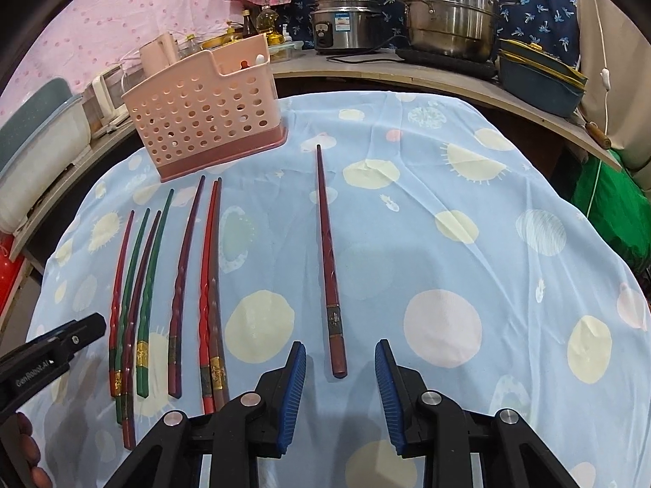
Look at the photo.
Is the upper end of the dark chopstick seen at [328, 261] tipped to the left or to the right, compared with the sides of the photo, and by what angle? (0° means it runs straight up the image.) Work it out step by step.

Ends: upper [318, 144]; lower [340, 378]
Result: to the left by 5 degrees

